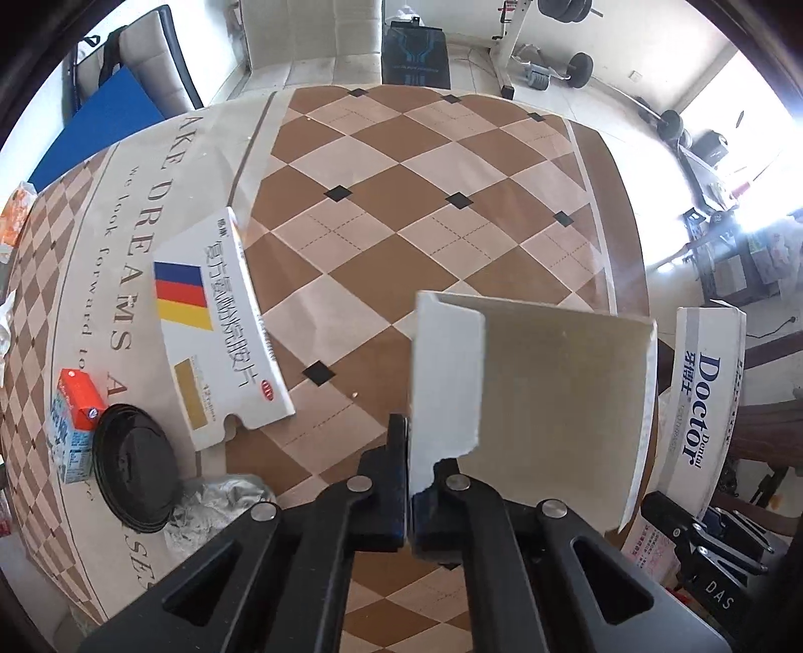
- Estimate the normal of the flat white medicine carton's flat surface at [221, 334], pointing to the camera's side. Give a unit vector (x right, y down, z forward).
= x=0.10, y=-0.21, z=-0.97
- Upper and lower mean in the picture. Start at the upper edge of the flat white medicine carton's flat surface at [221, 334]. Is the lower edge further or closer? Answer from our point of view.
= Closer.
